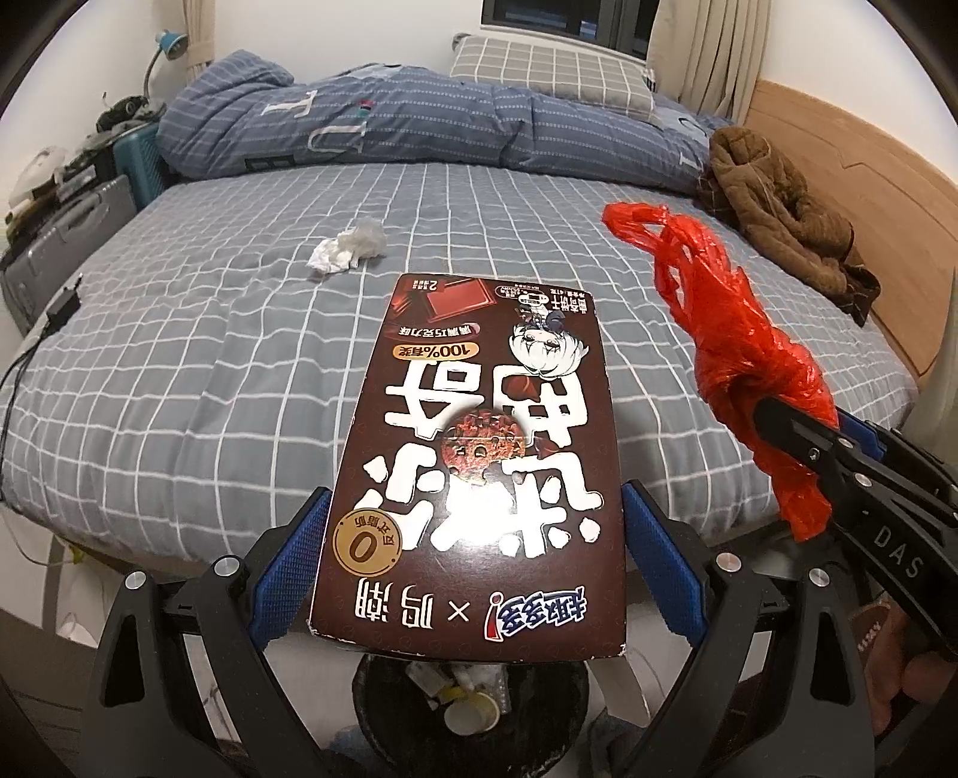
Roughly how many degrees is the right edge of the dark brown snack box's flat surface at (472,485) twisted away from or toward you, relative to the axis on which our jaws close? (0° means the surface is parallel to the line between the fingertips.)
away by 2°
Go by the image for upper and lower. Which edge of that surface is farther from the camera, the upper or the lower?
upper
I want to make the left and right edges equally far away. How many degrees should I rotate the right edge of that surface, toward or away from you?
turn it toward me by 2°
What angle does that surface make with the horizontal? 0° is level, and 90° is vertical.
8°
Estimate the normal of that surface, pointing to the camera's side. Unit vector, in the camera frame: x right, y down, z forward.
x=0.05, y=-0.57, z=-0.82
